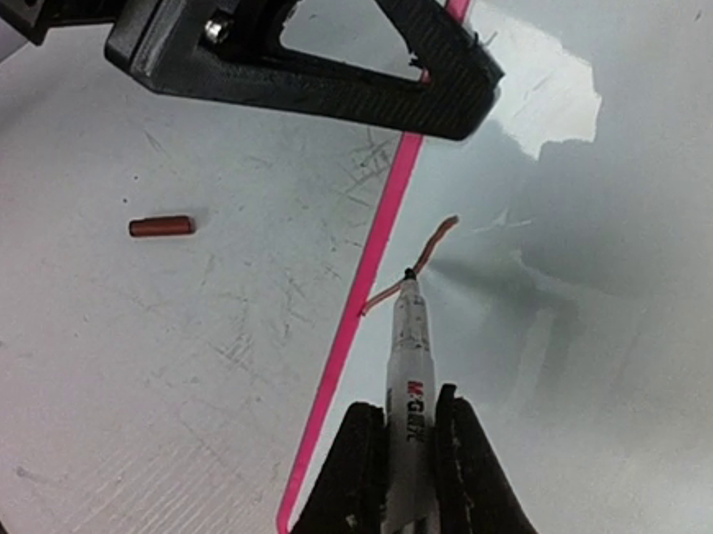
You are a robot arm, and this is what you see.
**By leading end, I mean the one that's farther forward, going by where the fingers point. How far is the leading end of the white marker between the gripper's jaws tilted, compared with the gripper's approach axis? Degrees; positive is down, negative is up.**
7

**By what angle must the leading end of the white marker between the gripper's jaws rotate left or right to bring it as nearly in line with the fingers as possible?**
0 deg

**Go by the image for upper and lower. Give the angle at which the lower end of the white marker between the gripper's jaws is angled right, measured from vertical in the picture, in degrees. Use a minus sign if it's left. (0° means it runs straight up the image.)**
0

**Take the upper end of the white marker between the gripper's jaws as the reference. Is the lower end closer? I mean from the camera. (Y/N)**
Y

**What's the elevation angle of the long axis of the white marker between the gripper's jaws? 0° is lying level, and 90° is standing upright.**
33 deg

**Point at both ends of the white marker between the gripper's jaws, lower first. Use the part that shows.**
(411, 533) and (410, 271)

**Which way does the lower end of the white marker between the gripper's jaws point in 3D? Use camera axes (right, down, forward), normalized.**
(-0.08, 0.53, -0.85)

